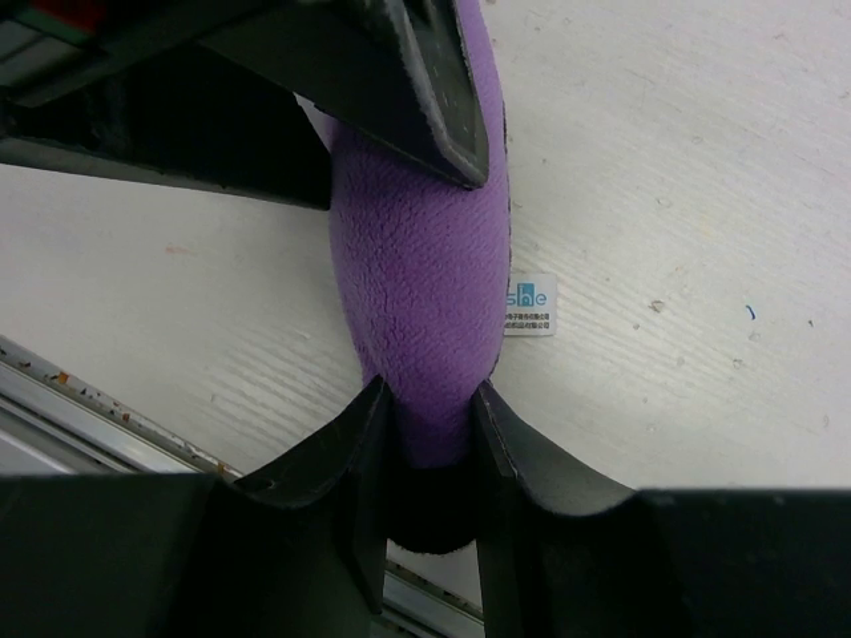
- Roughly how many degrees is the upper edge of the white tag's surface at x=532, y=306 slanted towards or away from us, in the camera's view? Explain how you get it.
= Normal (right, down, forward): [-0.07, -0.10, -0.99]
Result: 7° away.
